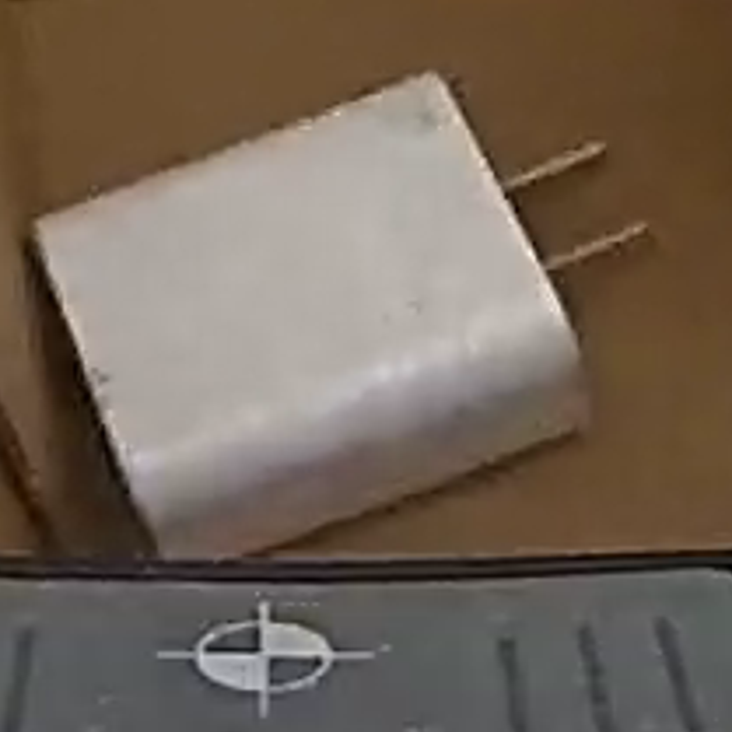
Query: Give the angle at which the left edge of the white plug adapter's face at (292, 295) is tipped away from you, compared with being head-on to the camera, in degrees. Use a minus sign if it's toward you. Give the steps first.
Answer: Normal (right, down, forward): (-0.12, -0.45, -0.89)
Result: 9
